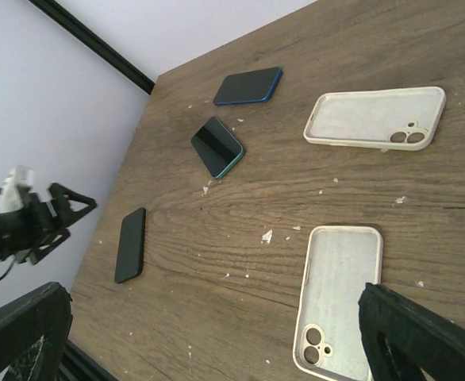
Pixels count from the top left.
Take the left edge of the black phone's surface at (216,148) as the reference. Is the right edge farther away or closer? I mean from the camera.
Closer
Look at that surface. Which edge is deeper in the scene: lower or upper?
Upper
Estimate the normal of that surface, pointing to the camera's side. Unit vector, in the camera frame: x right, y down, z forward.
[-0.61, -0.42, -0.67]
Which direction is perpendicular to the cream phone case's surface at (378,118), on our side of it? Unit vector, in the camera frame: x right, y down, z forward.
[-0.60, -0.40, -0.69]
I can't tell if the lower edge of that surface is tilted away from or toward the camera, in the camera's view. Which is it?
Toward
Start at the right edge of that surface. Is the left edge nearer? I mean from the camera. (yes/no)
No
